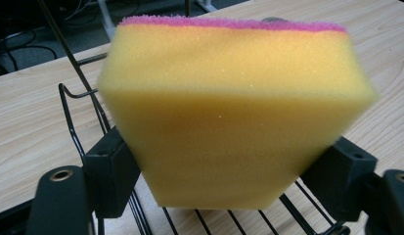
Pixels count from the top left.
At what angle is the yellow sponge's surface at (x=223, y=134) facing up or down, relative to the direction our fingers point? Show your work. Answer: Normal (right, down, forward): x=-0.02, y=0.80, z=-0.60
Fingers: x=-0.02, y=-0.30, z=0.95
Result: 36 deg down
